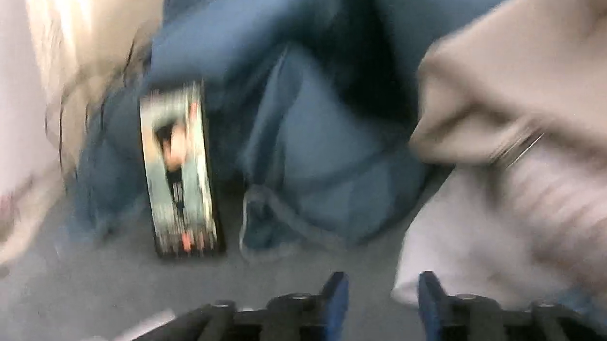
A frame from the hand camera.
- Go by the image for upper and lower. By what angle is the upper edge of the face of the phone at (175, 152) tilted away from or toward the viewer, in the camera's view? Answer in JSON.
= {"direction": "toward", "degrees": 1}
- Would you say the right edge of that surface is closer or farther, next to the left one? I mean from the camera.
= Closer.
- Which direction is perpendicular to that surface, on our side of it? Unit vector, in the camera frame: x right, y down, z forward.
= x=-0.15, y=0.06, z=-0.99
